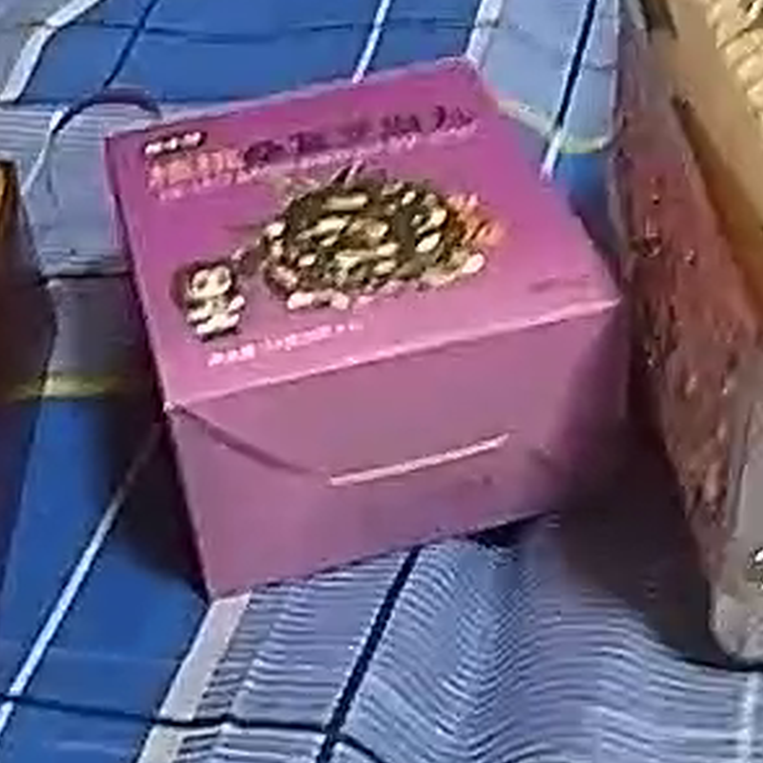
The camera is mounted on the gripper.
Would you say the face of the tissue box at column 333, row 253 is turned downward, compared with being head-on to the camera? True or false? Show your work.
Normal (right, down, forward): (-0.09, -0.77, -0.64)
Result: False.
